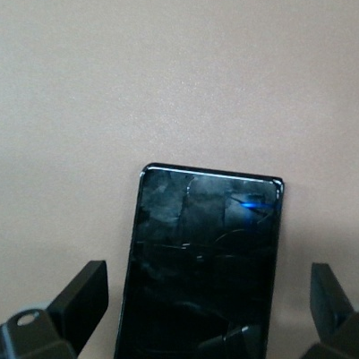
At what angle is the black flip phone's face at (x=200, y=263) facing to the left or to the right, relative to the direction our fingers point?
2° to the left
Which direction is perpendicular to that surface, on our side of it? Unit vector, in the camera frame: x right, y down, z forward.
[-0.19, -0.03, -0.98]
